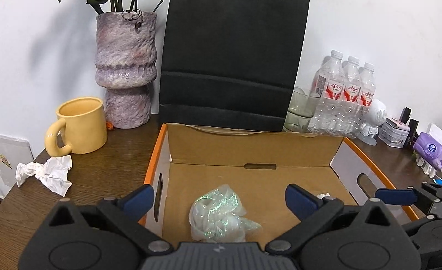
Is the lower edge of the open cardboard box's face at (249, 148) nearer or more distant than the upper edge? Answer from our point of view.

more distant

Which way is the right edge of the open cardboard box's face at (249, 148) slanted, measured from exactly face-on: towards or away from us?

away

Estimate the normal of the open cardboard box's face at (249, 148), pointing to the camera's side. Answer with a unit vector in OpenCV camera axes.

[0.10, 0.49, -0.86]

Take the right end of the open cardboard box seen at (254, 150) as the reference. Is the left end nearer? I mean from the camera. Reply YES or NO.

YES

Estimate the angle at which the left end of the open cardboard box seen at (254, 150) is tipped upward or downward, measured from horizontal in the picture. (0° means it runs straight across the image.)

up by 1 degree

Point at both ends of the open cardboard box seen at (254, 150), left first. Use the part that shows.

(166, 148) and (342, 150)

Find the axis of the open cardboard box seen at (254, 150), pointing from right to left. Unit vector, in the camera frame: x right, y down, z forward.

[-0.99, -0.03, -0.13]

